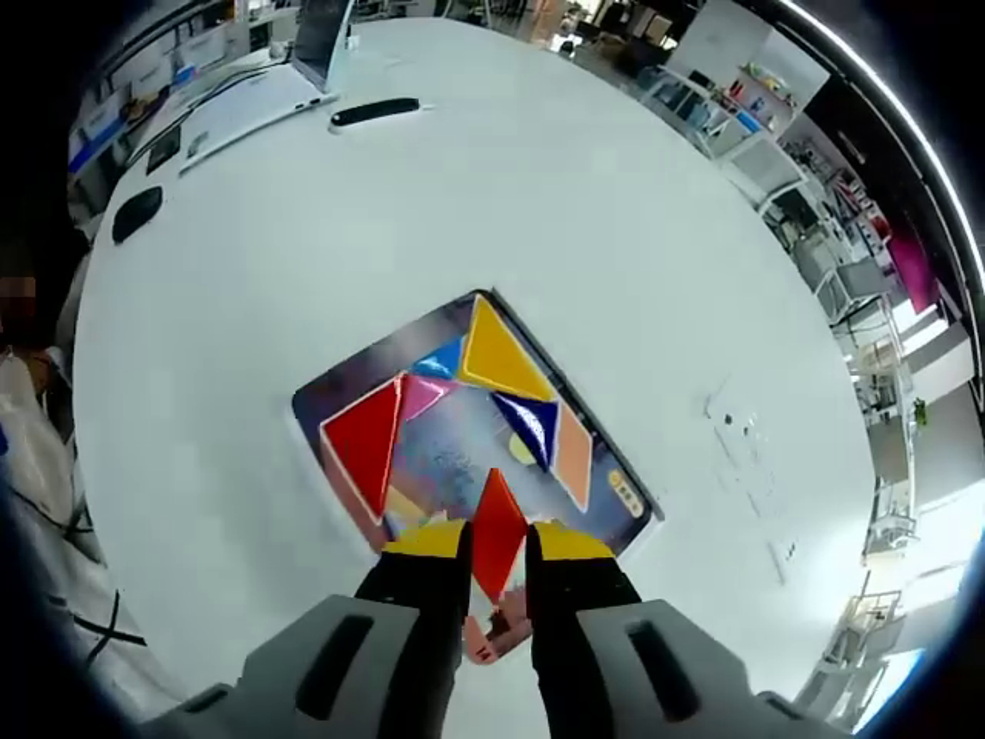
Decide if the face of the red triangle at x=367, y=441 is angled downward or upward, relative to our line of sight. Up
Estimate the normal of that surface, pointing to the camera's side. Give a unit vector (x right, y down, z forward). [0.20, -0.37, -0.90]
